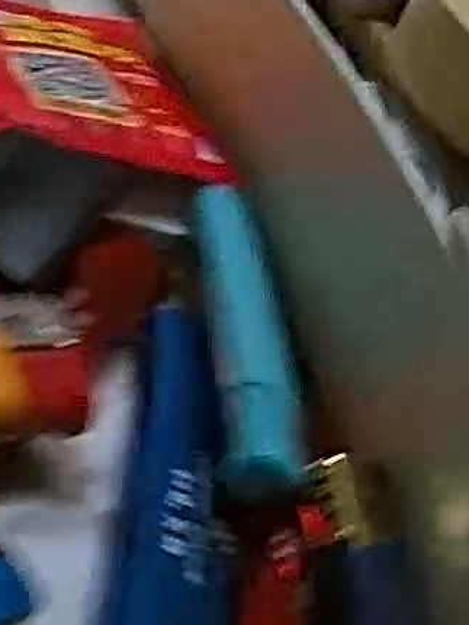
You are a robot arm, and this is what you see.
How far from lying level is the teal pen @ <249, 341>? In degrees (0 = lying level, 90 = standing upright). 4°
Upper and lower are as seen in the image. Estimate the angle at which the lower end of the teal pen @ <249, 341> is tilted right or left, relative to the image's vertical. 9° right
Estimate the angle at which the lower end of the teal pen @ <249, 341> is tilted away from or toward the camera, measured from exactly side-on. 43° toward
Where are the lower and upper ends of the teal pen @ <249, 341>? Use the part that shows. <269, 500> and <217, 184>
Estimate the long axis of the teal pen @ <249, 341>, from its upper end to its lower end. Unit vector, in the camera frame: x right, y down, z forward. x=0.11, y=0.71, z=-0.69
